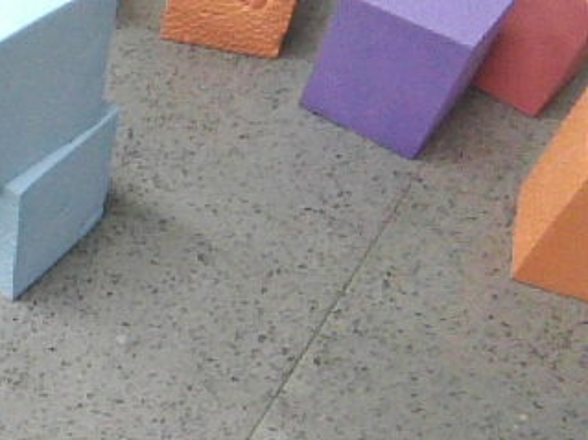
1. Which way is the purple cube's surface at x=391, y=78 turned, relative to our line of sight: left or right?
Left.
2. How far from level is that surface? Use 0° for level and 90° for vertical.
89 deg.
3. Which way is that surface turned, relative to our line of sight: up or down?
Down.
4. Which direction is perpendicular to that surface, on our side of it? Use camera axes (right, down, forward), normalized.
[-0.43, 0.55, -0.72]
